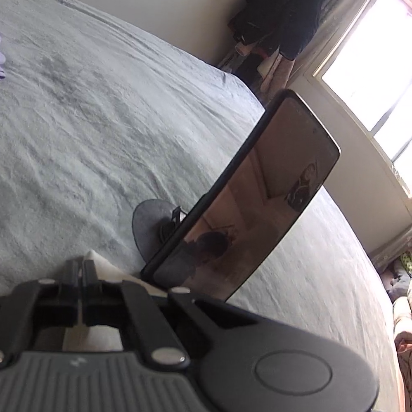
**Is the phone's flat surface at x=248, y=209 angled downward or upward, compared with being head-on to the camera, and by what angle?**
27° down

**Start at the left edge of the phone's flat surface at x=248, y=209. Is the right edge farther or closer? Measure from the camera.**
Farther

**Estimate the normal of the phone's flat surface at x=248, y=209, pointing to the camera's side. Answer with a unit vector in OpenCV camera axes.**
x=0.33, y=0.40, z=-0.86

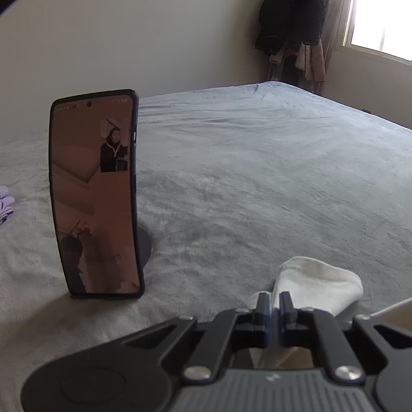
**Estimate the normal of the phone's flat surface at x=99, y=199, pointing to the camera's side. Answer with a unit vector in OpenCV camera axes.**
x=0.04, y=0.23, z=-0.97

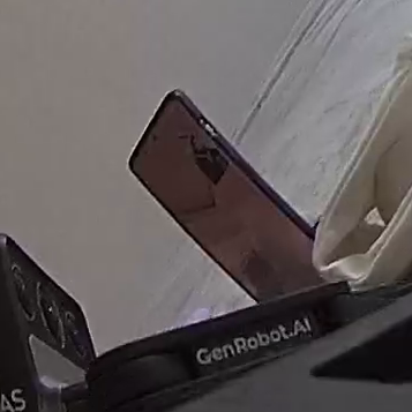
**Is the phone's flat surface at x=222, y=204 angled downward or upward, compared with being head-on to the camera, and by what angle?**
27° down

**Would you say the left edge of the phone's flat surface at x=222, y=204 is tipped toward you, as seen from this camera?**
No

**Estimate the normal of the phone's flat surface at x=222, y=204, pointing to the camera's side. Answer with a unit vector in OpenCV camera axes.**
x=-0.50, y=0.40, z=-0.77

